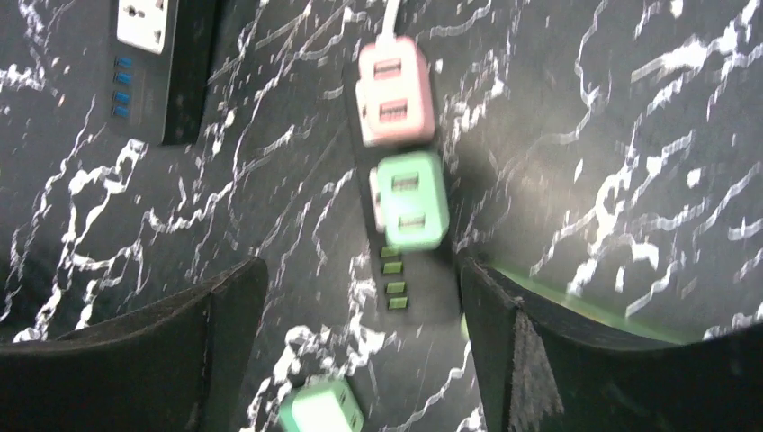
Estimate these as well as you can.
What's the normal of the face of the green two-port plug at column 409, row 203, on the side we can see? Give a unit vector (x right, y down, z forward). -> x=-0.27, y=0.12, z=-0.96
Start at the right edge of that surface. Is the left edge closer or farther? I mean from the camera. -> Farther.
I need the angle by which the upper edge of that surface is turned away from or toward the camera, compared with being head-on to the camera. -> 5 degrees toward.
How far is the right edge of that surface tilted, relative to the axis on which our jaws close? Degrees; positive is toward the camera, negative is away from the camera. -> 16
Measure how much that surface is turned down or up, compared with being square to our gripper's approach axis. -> 42 degrees up.
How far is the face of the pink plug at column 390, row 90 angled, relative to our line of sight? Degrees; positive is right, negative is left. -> -14
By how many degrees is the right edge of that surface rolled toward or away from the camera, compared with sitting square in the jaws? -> 16 degrees toward.
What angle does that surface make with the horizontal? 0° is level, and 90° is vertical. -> 2 degrees.
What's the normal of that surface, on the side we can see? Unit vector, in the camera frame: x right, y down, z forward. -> x=-0.26, y=0.12, z=-0.96
